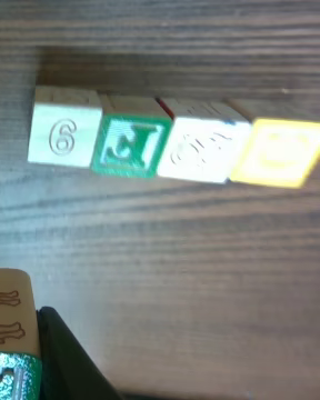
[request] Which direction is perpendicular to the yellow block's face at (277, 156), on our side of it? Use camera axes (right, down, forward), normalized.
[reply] (0.25, 0.53, -0.81)
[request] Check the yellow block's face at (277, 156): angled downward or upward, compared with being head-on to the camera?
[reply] downward
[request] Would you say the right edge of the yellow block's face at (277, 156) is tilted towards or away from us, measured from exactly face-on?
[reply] away from us
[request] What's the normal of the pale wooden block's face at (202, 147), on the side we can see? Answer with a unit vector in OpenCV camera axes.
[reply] (0.24, 0.51, -0.82)
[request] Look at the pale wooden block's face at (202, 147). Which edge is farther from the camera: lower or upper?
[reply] the lower edge
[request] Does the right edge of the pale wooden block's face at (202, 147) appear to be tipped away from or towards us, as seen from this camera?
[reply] away from us
